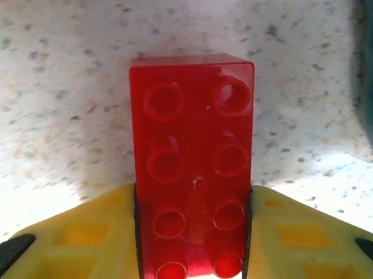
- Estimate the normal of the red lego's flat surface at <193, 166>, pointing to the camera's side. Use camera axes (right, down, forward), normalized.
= x=0.10, y=0.36, z=-0.93
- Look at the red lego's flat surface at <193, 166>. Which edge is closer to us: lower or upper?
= upper
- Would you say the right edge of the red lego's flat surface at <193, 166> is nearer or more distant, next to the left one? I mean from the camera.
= more distant
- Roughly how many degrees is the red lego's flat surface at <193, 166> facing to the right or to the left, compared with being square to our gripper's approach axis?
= 8 degrees right
